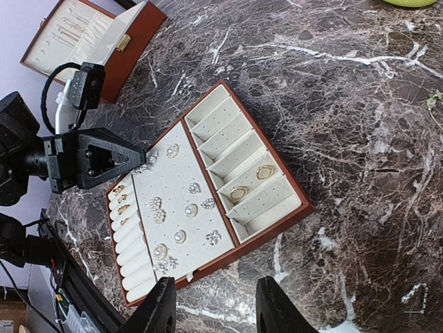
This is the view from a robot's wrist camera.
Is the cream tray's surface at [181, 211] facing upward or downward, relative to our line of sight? Up.
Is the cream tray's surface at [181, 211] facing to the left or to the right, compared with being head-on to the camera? Left.
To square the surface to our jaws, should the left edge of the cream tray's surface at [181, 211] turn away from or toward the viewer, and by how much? Turn it toward the viewer by 34 degrees.
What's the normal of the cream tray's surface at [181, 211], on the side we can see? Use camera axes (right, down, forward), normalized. x=-0.54, y=-0.32, z=-0.78
